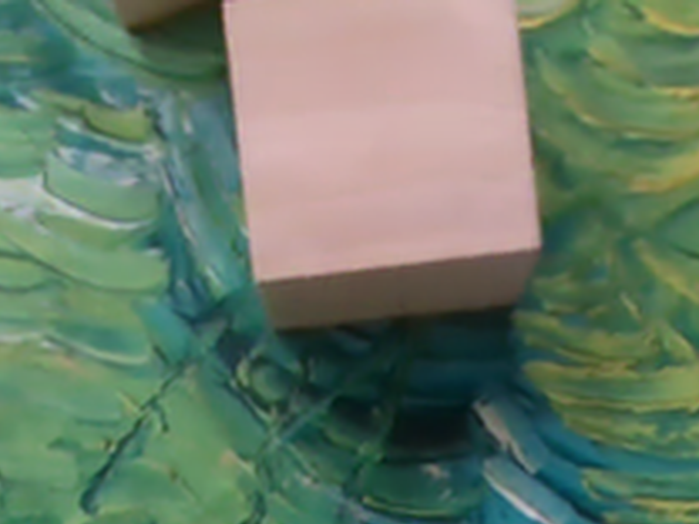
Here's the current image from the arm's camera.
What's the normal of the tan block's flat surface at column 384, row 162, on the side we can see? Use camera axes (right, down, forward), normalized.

[-0.01, -0.24, -0.97]

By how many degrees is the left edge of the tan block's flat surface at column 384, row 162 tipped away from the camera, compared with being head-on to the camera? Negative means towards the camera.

-1

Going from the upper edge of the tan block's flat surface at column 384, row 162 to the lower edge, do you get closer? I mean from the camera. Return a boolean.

true

